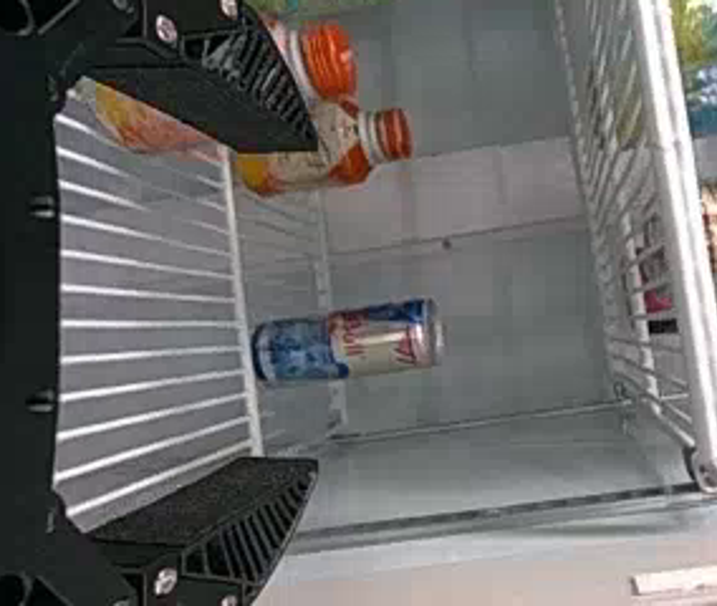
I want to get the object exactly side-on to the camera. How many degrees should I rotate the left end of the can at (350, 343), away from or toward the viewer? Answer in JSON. {"turn": "toward", "degrees": 22}
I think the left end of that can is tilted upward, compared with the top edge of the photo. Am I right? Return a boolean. false
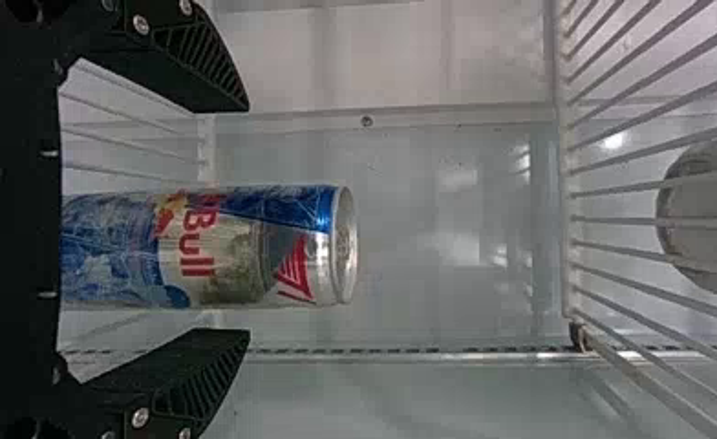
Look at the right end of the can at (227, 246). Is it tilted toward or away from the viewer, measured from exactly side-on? toward
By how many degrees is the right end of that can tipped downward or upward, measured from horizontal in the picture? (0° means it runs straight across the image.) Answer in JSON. {"direction": "up", "degrees": 2}
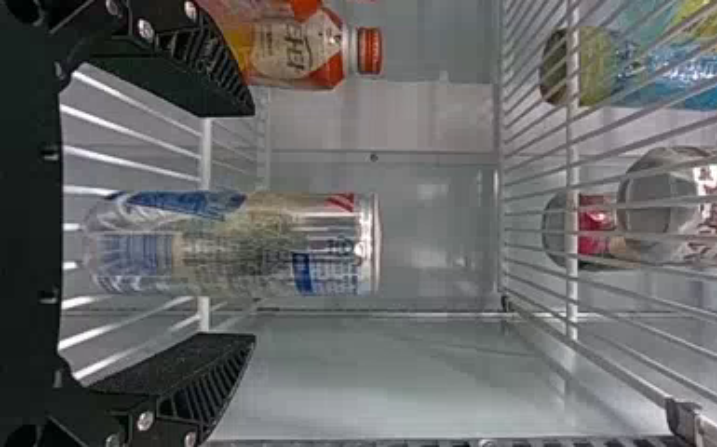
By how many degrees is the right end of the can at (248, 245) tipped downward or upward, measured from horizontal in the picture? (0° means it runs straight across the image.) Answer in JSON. {"direction": "up", "degrees": 1}
